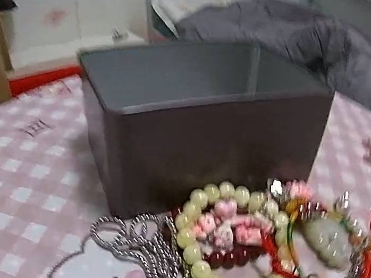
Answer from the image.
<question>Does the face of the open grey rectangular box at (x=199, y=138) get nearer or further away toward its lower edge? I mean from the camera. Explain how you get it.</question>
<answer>Normal (right, down, forward): [0.38, 0.52, -0.76]
Result: further away</answer>
